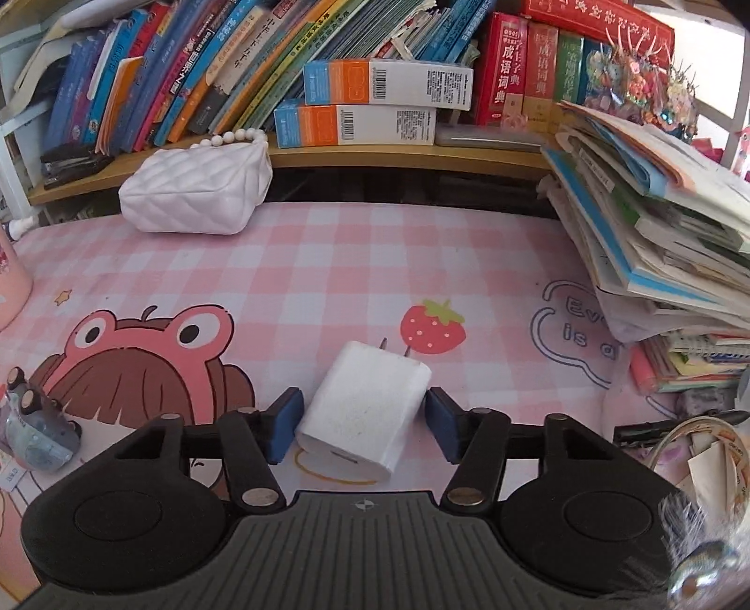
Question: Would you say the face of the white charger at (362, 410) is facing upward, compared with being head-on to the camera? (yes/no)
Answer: Yes

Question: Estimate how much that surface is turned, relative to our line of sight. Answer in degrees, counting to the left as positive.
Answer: 0

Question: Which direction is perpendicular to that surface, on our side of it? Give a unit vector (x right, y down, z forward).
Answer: (0.03, -0.65, -0.76)

